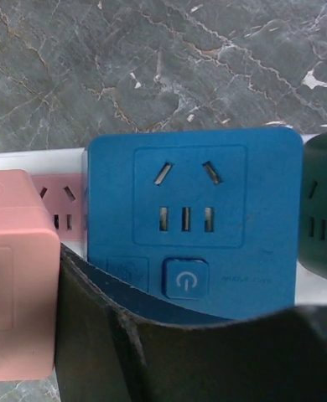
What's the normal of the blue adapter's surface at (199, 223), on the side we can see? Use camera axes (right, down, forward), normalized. (0.22, 0.09, -0.97)
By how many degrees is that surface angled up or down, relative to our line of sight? 9 degrees down
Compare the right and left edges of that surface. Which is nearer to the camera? The left edge
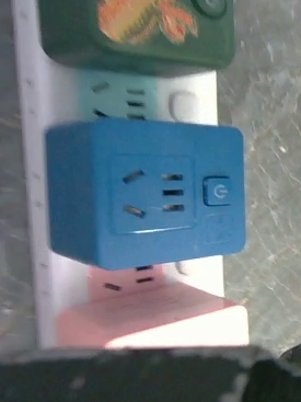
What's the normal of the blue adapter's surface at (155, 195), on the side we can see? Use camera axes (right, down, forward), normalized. (0.36, 0.05, -0.93)
